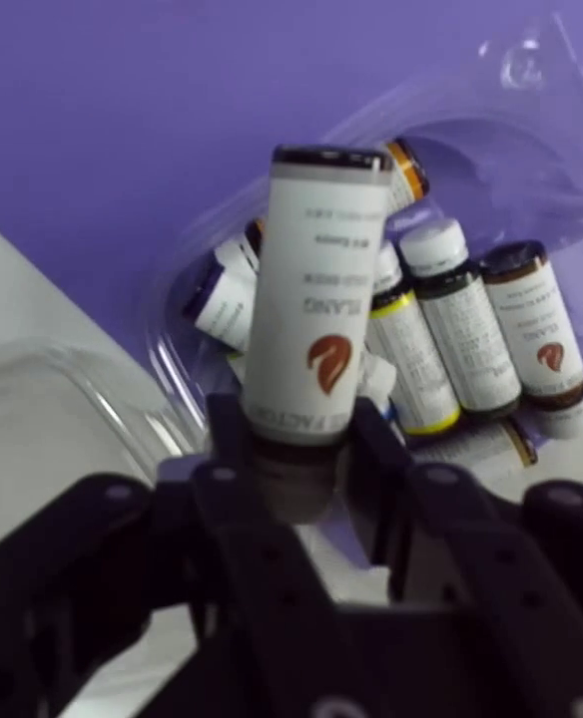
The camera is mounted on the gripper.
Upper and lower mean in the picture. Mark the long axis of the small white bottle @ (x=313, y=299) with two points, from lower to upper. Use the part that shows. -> (x=283, y=443) and (x=344, y=147)
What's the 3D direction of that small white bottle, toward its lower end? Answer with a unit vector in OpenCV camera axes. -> [-0.19, 0.95, 0.26]
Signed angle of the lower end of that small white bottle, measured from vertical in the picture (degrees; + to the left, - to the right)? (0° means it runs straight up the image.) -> 12
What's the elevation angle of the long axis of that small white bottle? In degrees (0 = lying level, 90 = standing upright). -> 4°
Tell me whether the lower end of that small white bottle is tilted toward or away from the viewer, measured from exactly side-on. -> Away from the viewer
